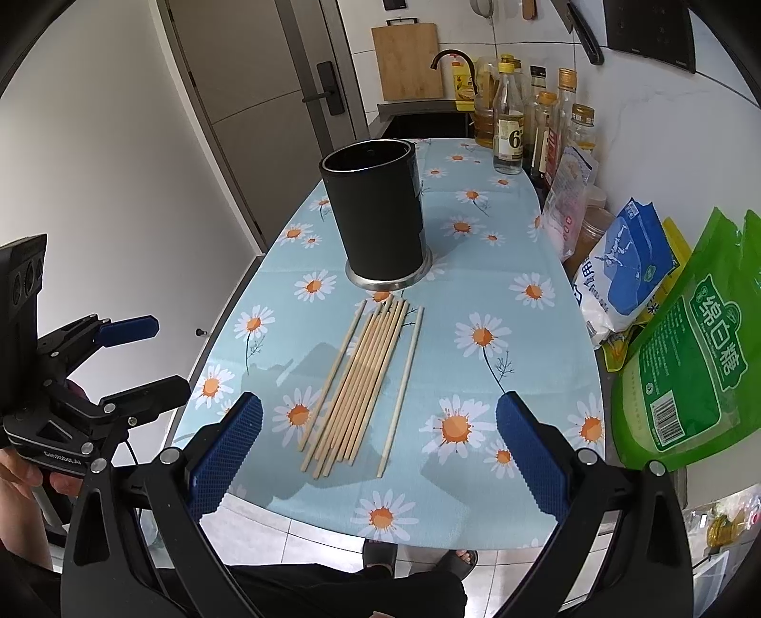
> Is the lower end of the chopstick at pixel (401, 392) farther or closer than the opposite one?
Closer.
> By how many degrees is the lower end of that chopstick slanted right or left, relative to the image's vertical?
Left by 14 deg.
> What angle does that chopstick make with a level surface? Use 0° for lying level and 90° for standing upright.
0 deg.
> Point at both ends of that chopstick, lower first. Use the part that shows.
(379, 478) and (421, 306)
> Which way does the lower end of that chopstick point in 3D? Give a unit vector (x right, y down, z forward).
(-0.25, 0.77, -0.59)
